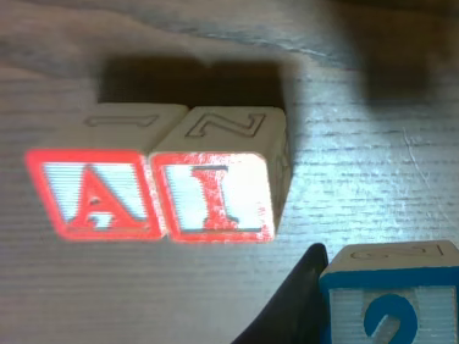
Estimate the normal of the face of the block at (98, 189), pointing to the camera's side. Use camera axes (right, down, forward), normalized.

x=-0.29, y=0.52, z=-0.80

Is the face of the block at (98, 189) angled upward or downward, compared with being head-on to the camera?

downward

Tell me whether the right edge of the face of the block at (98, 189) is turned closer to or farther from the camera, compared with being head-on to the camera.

closer to the camera

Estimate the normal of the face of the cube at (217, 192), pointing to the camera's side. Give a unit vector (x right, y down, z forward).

x=-0.28, y=0.52, z=-0.81

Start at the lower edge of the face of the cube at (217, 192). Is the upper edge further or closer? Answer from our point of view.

closer

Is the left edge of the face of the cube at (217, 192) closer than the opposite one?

nope

